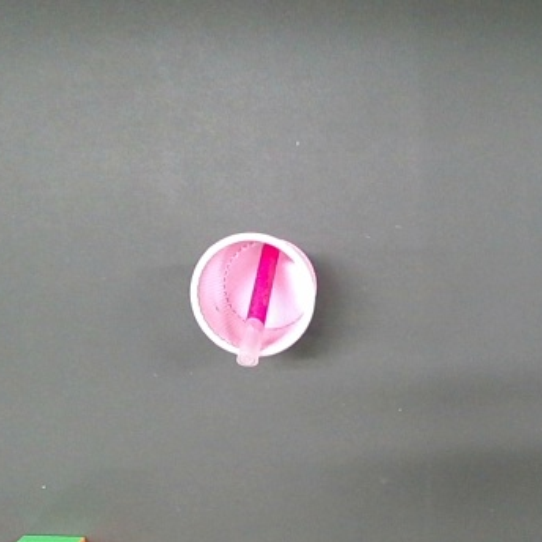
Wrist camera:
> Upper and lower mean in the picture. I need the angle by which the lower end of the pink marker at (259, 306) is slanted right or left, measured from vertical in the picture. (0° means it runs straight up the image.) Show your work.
Ends: lower (246, 366); upper (271, 244)
Result: 12 degrees left
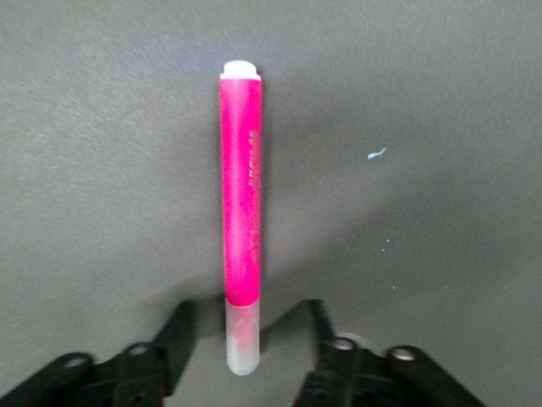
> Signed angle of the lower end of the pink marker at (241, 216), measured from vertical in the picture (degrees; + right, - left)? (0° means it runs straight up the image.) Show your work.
Ends: lower (244, 374); upper (238, 61)
Result: 1
